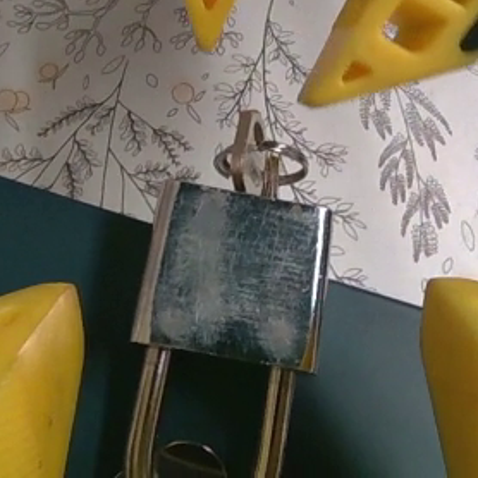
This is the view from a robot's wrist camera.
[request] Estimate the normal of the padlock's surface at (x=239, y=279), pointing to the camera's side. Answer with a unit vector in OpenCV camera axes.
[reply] [0.10, -0.19, -0.98]
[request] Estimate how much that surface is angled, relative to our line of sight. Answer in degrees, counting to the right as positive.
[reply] 6
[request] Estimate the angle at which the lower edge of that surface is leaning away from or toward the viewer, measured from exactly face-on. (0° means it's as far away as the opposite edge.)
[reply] toward by 8°
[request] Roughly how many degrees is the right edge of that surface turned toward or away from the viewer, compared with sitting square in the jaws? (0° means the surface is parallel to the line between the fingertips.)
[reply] away by 7°
